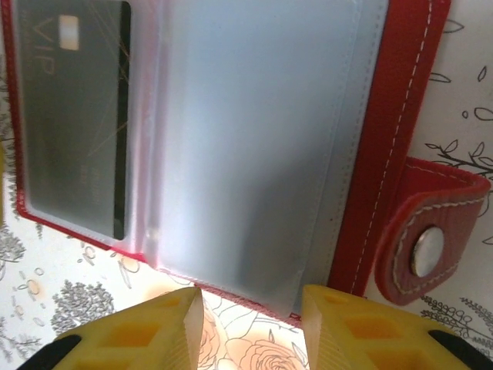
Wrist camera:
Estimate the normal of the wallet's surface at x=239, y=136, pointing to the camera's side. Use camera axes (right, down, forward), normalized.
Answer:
(-0.34, 0.20, -0.92)
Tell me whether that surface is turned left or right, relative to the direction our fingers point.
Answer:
Left.
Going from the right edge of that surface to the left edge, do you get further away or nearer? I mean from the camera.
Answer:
Further away.
